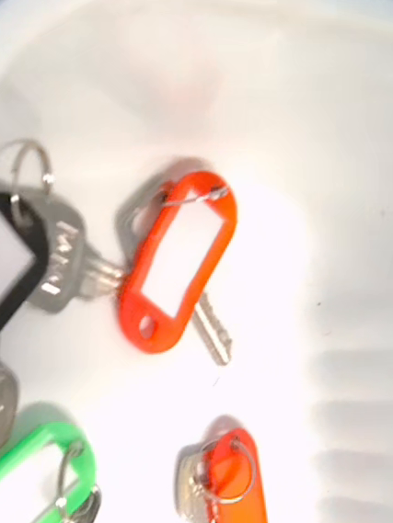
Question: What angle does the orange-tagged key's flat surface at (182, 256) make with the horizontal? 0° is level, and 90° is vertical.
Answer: 2°

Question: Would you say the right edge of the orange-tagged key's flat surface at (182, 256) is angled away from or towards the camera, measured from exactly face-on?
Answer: away

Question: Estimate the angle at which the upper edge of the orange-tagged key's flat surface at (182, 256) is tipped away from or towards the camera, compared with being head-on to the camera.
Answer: away by 1°

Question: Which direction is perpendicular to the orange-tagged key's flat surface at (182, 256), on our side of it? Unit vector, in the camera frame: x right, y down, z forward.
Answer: [0.66, 0.00, -0.75]

